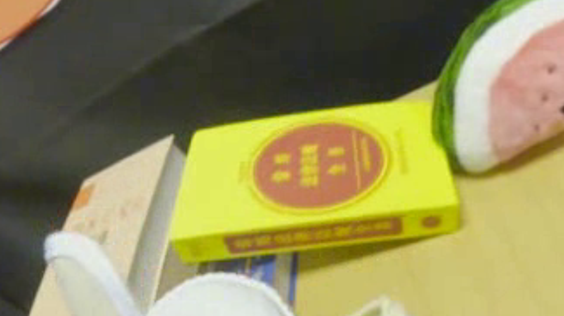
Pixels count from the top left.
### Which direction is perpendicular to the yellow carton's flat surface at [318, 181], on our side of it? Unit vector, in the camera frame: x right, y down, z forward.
[-0.21, -0.69, -0.69]

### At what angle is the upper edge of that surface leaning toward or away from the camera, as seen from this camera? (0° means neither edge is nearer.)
Away by 42°

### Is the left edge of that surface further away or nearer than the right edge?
Further away

